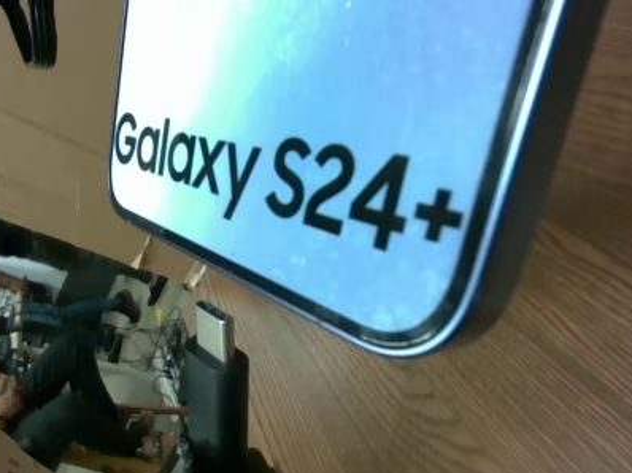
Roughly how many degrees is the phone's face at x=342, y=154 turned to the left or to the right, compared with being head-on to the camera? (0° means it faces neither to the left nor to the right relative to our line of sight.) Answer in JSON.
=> {"direction": "left", "degrees": 41}
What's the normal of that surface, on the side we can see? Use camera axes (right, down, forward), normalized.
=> x=-0.68, y=-0.06, z=-0.73
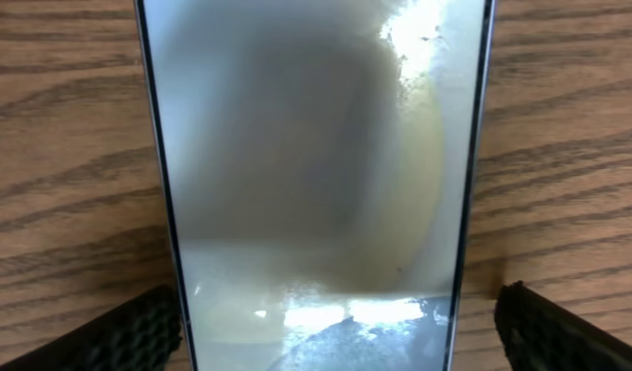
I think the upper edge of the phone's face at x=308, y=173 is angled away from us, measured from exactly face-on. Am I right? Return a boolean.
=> false
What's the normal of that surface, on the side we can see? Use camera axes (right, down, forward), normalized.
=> x=0.00, y=0.26, z=-0.97
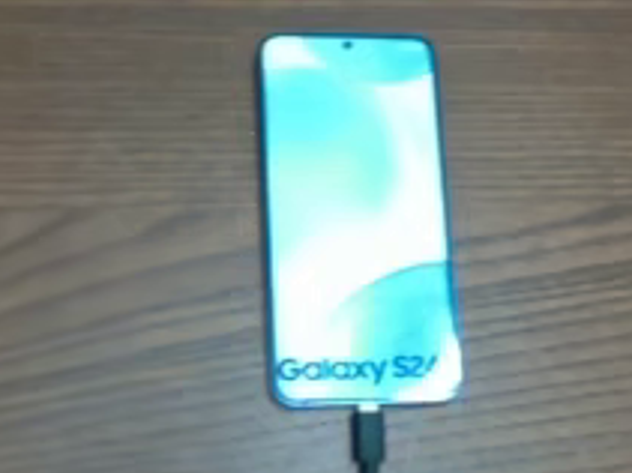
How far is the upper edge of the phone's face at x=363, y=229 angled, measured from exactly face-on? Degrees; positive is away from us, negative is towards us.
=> 21
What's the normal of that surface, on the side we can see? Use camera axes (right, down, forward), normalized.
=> x=0.12, y=-0.34, z=-0.93
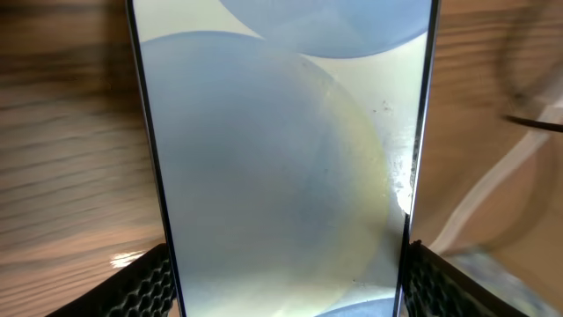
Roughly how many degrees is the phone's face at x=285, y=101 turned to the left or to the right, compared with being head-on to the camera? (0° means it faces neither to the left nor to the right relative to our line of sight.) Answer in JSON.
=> {"direction": "right", "degrees": 3}
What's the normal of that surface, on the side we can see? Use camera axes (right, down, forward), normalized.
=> x=0.04, y=0.39, z=-0.92
